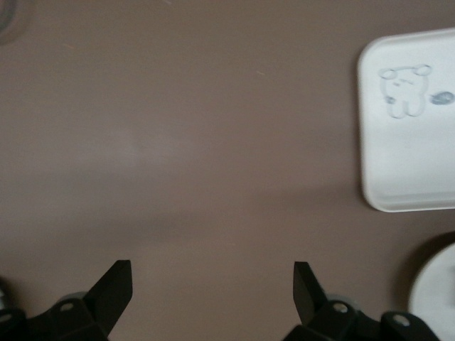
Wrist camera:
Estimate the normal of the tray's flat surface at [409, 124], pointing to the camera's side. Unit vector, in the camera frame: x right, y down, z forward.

[-0.12, 0.11, -0.99]

